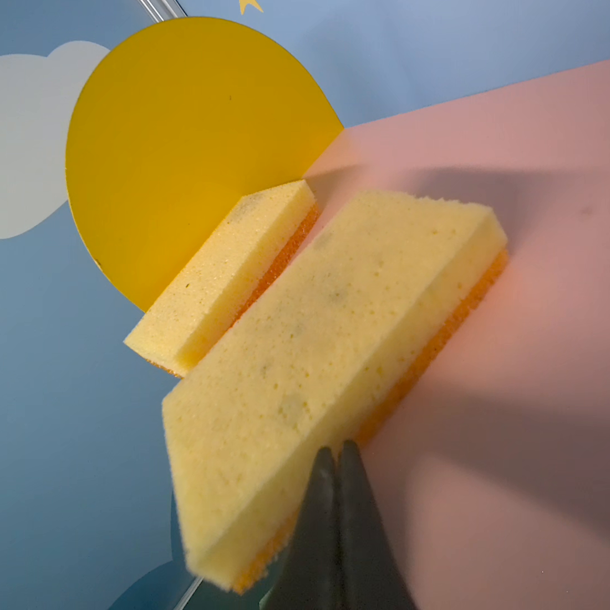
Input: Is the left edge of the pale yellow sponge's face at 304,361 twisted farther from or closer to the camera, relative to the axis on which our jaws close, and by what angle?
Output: 33° farther from the camera
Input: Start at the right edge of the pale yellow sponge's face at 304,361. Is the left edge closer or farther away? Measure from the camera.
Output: Farther away
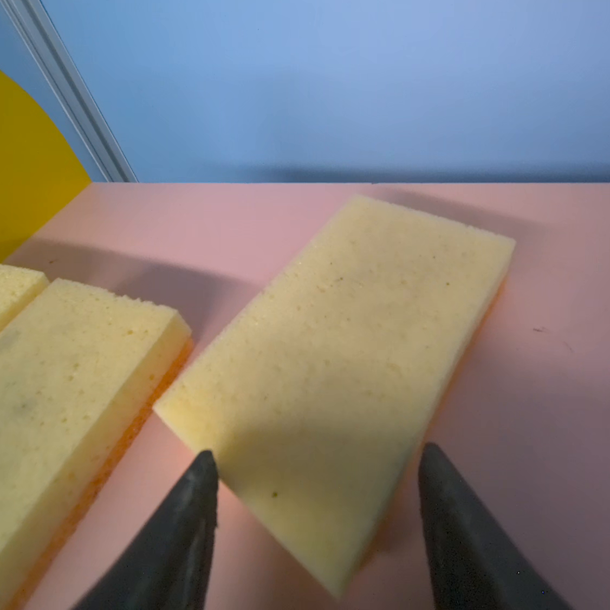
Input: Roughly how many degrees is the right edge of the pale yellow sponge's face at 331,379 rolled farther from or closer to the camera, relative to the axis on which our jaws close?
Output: 8° closer to the camera
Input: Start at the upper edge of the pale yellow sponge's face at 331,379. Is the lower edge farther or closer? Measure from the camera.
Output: Closer
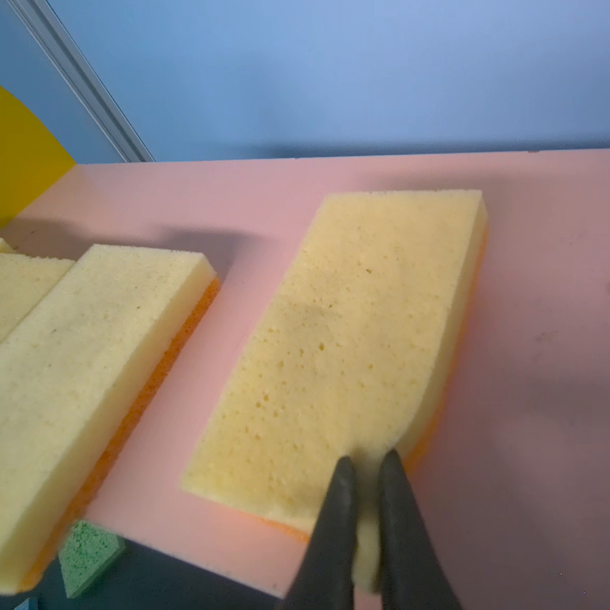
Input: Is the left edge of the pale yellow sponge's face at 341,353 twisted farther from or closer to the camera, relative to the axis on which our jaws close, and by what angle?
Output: 14° farther from the camera
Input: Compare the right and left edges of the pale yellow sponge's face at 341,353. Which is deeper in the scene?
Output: The left edge
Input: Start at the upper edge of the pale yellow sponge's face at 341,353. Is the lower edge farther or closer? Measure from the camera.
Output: Closer
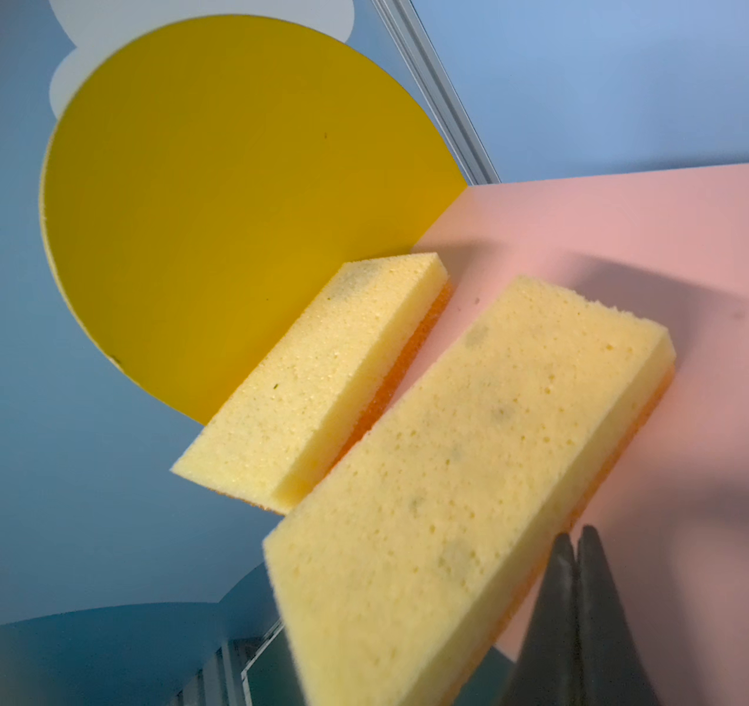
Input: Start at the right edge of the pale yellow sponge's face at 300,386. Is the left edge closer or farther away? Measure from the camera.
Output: Farther away
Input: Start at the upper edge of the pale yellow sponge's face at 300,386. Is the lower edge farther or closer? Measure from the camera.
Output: Closer
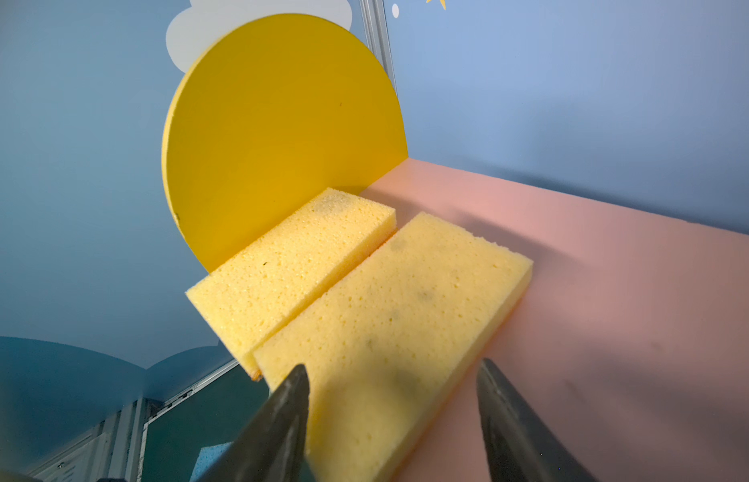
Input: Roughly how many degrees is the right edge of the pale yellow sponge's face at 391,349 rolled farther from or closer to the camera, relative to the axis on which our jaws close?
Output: 11° closer to the camera
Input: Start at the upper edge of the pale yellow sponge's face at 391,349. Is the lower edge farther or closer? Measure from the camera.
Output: Closer
